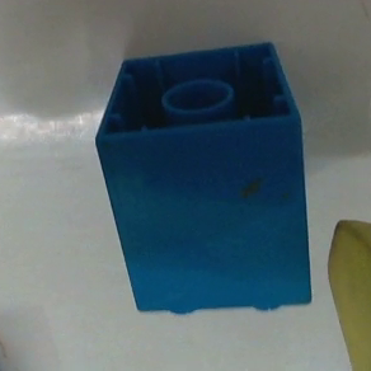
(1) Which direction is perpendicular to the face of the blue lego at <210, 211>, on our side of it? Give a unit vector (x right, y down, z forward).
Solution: x=-0.04, y=0.60, z=-0.80
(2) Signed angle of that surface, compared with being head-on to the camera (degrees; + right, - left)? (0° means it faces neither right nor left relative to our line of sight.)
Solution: 0
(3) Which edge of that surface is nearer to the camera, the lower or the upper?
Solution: upper
